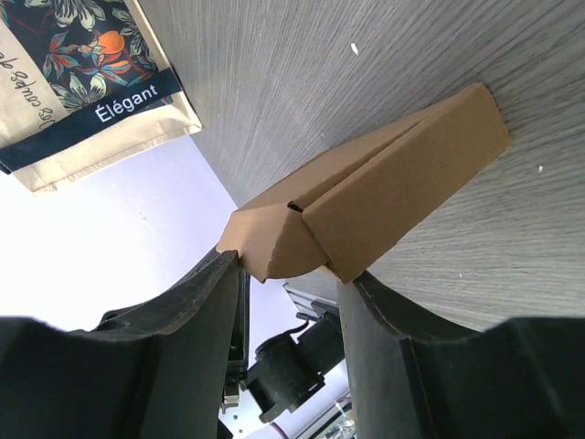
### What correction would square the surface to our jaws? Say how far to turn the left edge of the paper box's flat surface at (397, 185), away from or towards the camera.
turn it away from the camera by 13 degrees

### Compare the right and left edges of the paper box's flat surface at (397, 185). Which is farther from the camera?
right

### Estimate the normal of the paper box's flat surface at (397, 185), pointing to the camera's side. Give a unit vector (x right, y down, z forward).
[0.23, 0.05, -0.97]

